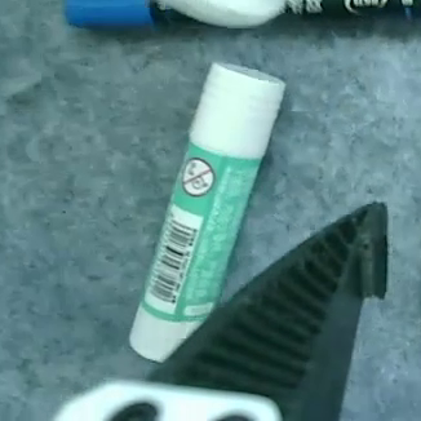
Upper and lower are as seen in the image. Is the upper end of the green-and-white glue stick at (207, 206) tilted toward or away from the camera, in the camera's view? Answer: toward the camera
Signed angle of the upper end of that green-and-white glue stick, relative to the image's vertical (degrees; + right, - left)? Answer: 17
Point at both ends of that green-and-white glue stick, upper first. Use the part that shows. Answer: (249, 68) and (158, 362)
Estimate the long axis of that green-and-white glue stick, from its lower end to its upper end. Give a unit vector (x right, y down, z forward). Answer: (0.25, -0.92, -0.31)
